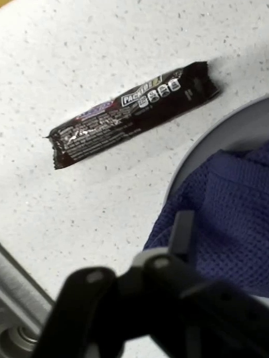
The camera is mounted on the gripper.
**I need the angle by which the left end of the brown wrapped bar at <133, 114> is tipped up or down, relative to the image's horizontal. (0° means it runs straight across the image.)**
Down by 26 deg

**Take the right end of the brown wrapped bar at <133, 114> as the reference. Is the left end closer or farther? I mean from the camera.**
Farther

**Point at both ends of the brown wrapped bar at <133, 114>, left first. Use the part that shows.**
<46, 155> and <214, 75>

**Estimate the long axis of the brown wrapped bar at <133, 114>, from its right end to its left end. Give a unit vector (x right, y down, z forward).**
x=-0.85, y=0.40, z=0.36

